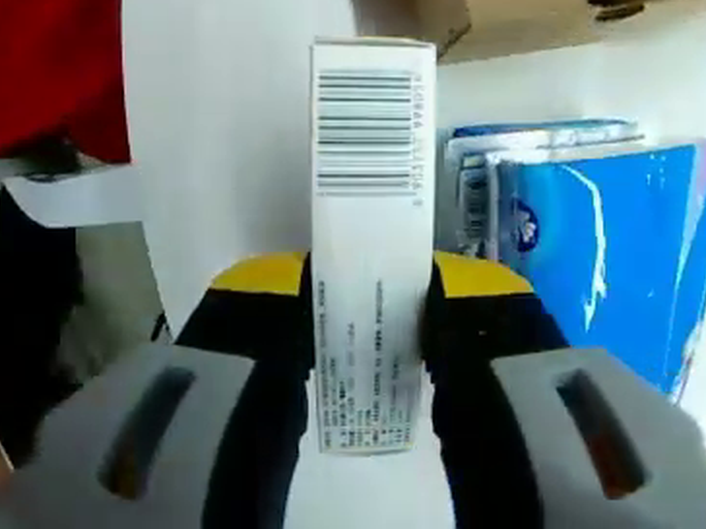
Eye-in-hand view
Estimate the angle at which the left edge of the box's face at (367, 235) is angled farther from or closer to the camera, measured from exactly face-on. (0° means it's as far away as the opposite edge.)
closer to the camera by 4°
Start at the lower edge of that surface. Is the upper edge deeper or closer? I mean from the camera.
closer
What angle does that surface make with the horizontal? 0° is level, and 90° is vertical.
2°
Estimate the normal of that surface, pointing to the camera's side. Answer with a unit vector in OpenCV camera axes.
[0.03, 0.34, -0.94]
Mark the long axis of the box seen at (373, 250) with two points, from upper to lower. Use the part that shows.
(378, 41) and (364, 454)
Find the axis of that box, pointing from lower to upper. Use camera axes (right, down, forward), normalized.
[0.02, -0.94, -0.35]
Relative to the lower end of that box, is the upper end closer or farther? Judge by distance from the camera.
closer
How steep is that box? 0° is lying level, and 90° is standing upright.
2°
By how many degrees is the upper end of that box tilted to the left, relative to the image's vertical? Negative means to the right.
-2
